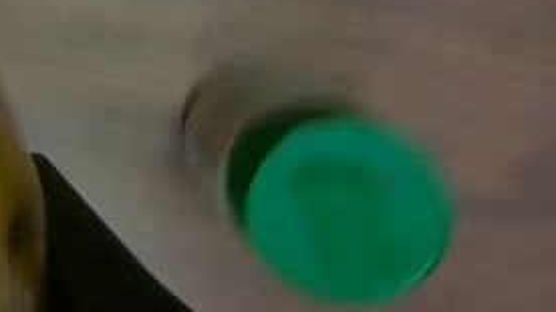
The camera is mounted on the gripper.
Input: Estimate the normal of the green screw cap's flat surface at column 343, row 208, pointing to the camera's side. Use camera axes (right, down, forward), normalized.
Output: (0.33, 0.31, -0.89)
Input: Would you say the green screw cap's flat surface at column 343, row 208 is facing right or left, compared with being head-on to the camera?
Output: Right
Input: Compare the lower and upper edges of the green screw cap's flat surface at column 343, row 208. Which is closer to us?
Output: The upper edge
